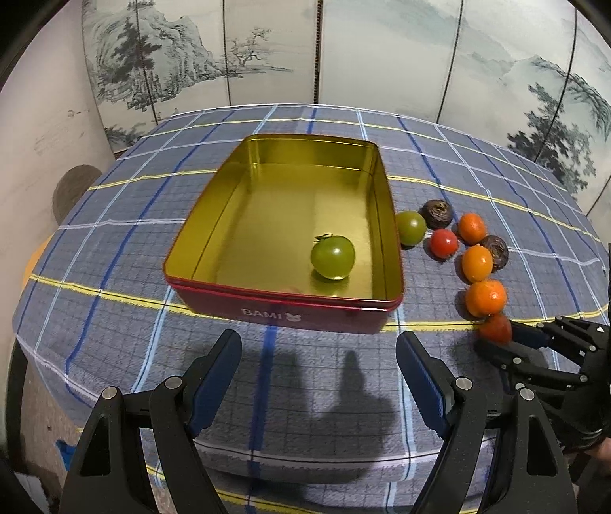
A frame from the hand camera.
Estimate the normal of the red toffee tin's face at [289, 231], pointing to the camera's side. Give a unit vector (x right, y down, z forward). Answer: [0.01, -0.62, -0.79]
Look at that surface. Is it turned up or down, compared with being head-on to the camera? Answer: up
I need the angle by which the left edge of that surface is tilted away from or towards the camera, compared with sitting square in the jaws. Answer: towards by 2 degrees
